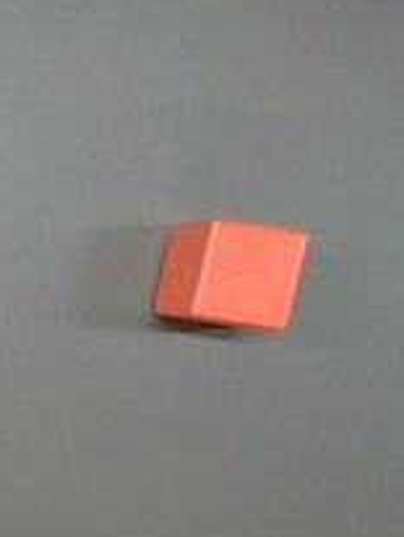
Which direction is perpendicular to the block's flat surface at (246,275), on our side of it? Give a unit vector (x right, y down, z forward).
x=0.43, y=-0.03, z=-0.90
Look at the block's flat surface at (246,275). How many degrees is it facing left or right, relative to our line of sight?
27° right
